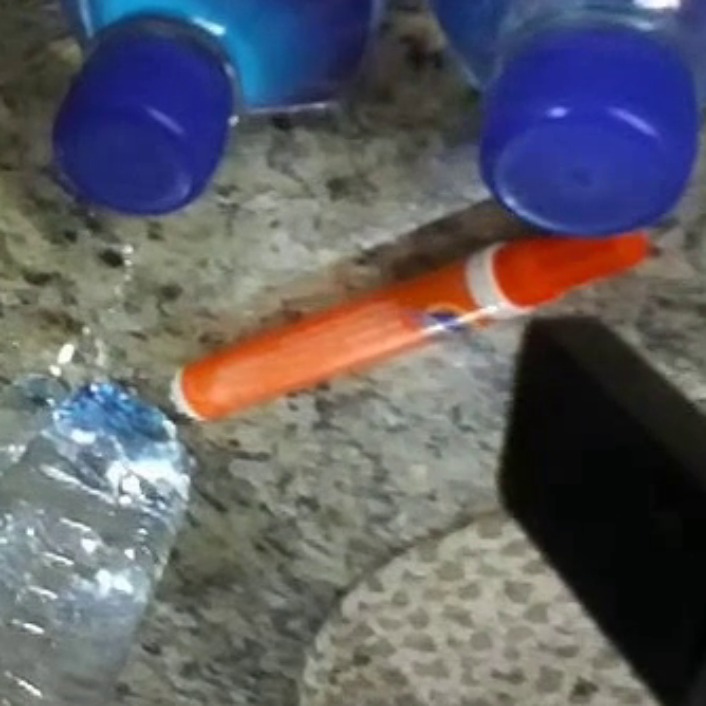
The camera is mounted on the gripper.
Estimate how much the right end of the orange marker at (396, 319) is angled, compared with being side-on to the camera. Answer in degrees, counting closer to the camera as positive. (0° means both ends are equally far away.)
35
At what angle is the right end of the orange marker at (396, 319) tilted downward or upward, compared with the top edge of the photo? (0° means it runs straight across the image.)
20° up
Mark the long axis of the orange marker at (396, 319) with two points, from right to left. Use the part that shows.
(643, 230) and (171, 400)
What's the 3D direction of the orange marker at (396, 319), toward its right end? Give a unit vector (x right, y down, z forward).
x=0.75, y=-0.29, z=-0.59
